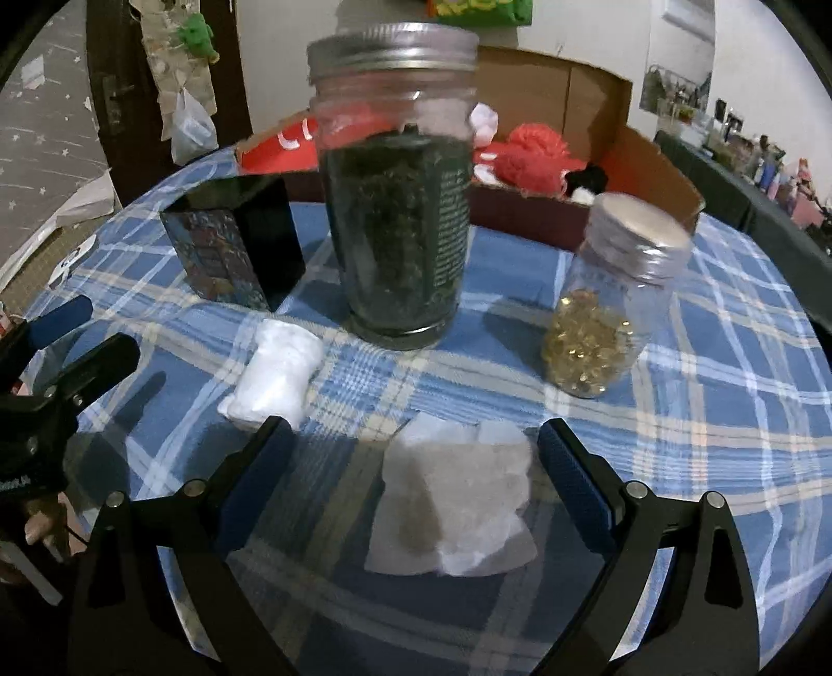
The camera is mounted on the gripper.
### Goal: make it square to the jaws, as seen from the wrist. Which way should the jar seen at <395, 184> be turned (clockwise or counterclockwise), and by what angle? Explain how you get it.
Ends: lower <409, 349>; upper <382, 24>
Axis, upper to lower (right, down, forward): [0.04, 0.67, 0.74]
Fingers: [-0.01, -0.28, 0.96]
Result: Turn it clockwise by 3°

